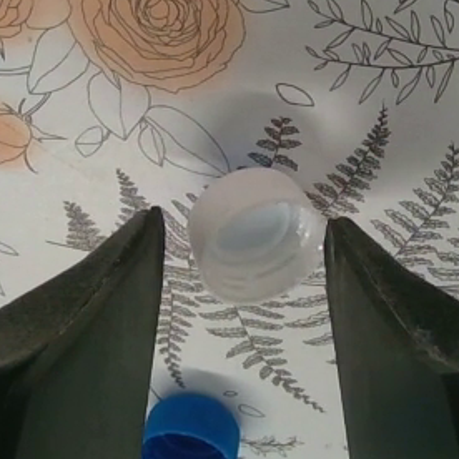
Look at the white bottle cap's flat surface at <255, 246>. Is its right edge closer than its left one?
No.

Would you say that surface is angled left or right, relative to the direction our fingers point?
Right.

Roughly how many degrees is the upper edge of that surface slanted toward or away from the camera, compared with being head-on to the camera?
32° toward the camera.

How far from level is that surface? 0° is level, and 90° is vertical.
21°.

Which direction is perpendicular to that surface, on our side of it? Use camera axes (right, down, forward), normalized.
x=0.15, y=0.50, z=-0.85

